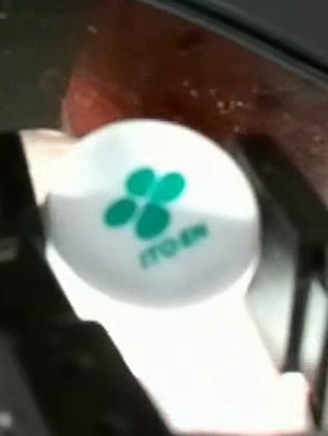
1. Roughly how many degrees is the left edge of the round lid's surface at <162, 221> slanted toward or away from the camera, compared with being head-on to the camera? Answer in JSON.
{"direction": "toward", "degrees": 7}
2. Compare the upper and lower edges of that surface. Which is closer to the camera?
The lower edge.
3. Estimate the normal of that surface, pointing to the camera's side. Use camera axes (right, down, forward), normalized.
(0.10, -0.54, -0.83)
